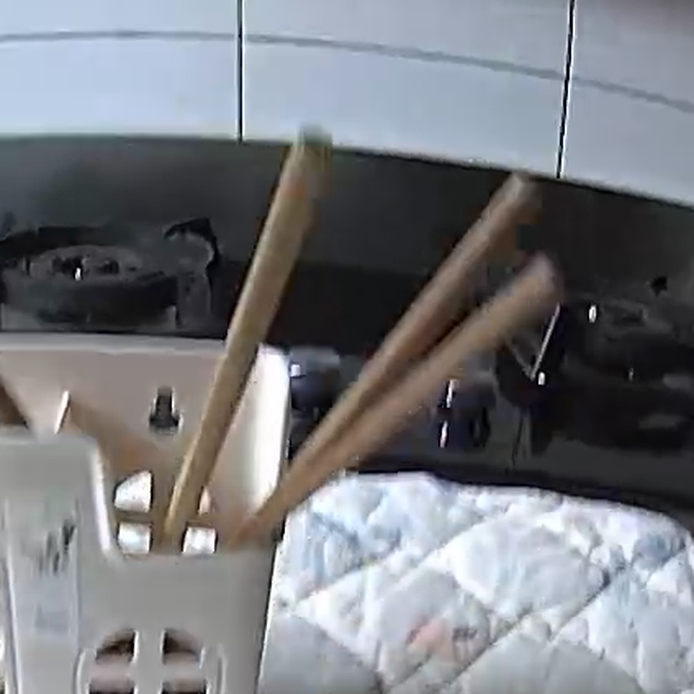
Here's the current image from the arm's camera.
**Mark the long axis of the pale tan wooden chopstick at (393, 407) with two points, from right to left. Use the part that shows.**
(557, 270) and (226, 546)

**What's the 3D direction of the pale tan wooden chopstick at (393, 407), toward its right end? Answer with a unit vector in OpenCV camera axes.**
x=0.57, y=-0.55, z=-0.61

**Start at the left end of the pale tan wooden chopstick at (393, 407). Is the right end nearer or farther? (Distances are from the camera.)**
nearer

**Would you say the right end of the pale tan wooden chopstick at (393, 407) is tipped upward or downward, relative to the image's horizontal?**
up

